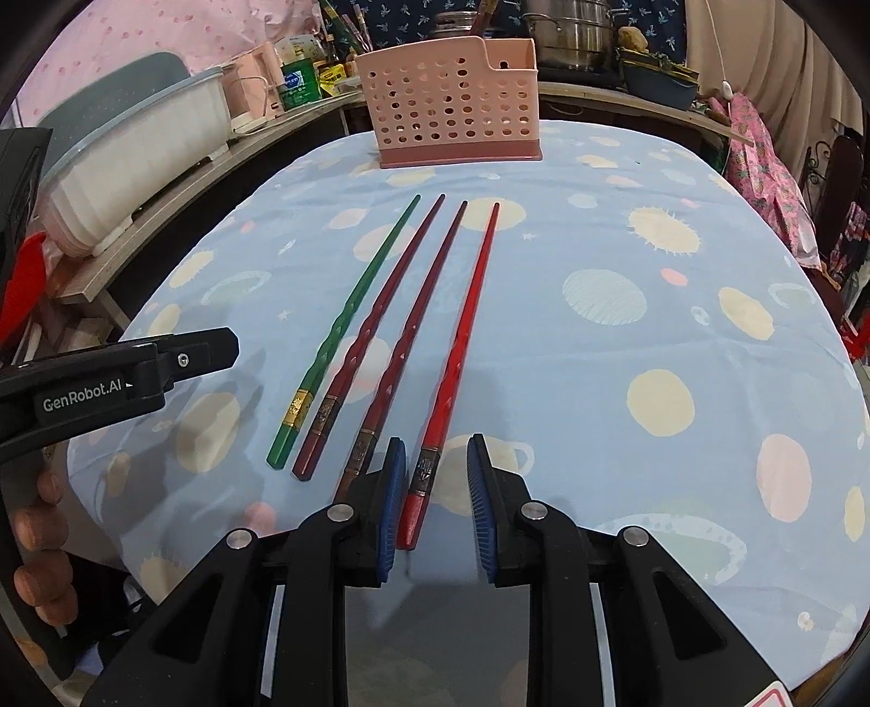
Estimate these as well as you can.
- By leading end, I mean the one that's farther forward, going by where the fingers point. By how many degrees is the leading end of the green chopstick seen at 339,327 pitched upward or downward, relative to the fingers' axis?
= Upward by 40 degrees
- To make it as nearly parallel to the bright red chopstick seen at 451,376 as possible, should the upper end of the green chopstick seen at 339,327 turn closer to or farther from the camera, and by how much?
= 0 degrees
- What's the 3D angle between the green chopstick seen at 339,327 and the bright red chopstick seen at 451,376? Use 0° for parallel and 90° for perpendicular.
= 1 degree
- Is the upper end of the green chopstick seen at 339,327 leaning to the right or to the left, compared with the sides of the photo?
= To the right
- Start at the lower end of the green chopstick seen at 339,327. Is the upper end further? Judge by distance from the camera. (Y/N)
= Y
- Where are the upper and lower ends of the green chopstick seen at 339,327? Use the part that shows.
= 419,195 and 273,467
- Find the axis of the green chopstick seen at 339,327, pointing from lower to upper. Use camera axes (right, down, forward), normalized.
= (0.24, -0.77, 0.59)
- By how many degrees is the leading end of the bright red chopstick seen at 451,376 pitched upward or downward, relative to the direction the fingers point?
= Upward by 40 degrees
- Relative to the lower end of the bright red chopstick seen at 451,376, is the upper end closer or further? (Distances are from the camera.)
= Further
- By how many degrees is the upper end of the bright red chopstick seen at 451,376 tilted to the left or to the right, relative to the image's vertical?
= To the right by 15 degrees
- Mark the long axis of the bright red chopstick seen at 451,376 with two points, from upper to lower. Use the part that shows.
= 497,202 and 402,549
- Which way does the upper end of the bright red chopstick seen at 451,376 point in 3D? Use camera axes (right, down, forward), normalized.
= (0.25, -0.77, 0.58)
